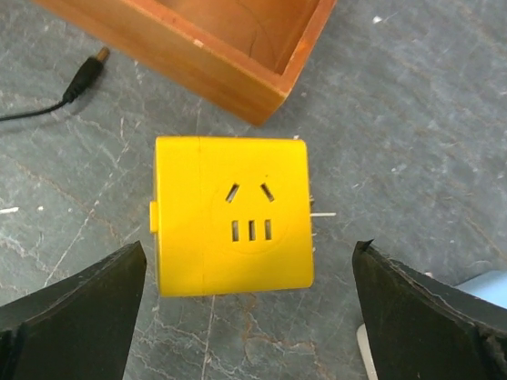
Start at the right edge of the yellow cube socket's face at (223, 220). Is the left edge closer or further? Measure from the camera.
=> closer
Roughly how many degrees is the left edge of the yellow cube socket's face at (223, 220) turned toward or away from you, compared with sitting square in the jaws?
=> 15° toward
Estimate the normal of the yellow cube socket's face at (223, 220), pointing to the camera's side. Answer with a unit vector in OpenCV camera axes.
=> x=0.26, y=-0.14, z=-0.96
